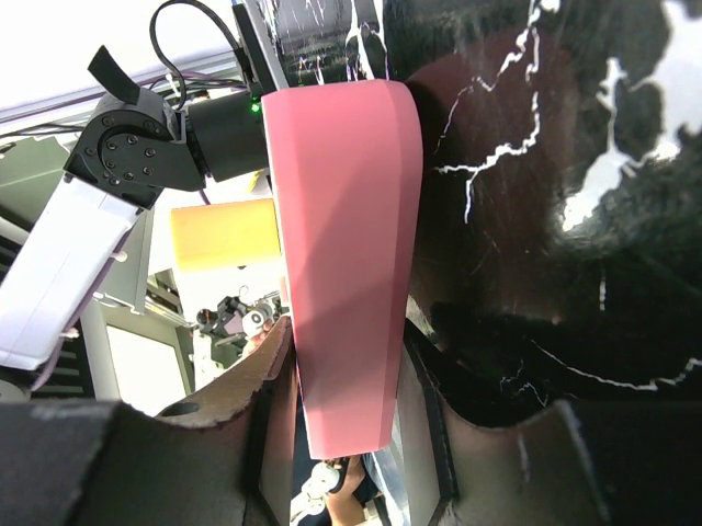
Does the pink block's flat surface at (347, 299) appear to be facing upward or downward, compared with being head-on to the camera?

Down

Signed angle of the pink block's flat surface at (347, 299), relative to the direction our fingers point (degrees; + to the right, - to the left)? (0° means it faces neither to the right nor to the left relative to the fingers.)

8

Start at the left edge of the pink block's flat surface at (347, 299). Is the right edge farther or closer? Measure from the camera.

Farther

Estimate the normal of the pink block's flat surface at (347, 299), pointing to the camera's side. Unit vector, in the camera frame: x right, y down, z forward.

[0.14, 0.64, -0.76]

